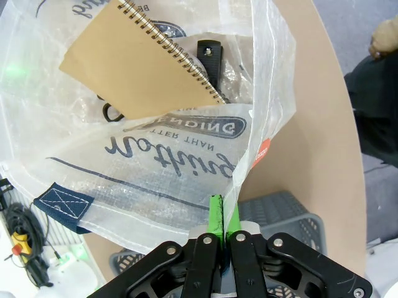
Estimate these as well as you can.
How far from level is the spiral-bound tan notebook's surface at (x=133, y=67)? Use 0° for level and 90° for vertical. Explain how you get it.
Normal (right, down, forward): [-0.09, 0.82, -0.57]
Up: [-0.16, 0.13, -0.98]
Result: 47°

